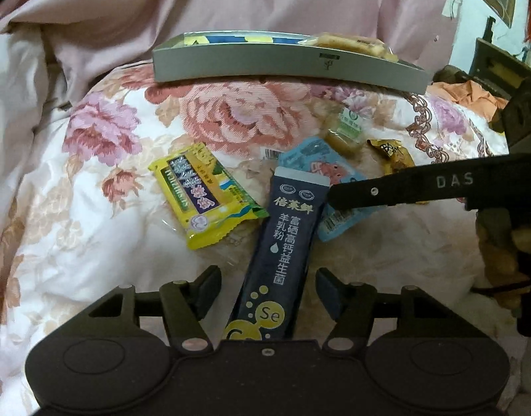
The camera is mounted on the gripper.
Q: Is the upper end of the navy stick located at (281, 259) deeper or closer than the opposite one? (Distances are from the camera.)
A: deeper
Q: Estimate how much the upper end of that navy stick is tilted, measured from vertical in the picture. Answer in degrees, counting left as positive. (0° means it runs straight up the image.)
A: -16
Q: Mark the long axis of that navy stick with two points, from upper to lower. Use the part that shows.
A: (305, 170) and (254, 348)
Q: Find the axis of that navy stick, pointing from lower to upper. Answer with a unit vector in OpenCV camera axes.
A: x=0.28, y=-0.78, z=0.56
